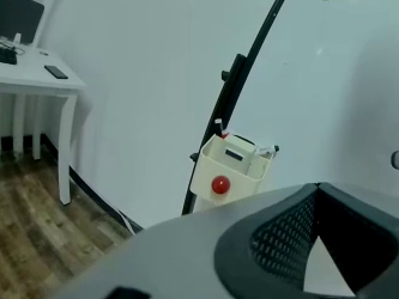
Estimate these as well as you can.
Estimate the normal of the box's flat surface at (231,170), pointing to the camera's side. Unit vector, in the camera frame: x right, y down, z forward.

(-0.42, 0.26, -0.87)

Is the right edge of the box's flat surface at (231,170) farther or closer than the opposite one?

Closer

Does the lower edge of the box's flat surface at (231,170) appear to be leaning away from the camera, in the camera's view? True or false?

True

